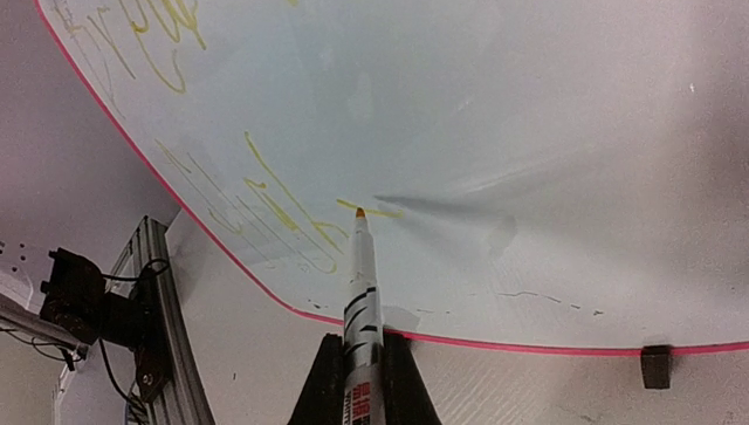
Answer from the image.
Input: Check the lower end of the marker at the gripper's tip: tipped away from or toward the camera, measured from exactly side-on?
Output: toward the camera
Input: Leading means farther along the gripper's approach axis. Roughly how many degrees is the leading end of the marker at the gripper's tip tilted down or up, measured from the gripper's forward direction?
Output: down by 2 deg
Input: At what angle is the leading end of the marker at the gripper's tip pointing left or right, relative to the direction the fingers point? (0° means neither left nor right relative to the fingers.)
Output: 0 deg
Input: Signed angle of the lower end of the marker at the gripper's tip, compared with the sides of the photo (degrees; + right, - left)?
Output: 0
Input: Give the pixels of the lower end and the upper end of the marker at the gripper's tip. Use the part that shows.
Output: (363, 424) and (362, 208)
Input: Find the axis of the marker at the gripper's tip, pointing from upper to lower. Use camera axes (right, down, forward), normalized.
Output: [0.03, 0.56, -0.83]
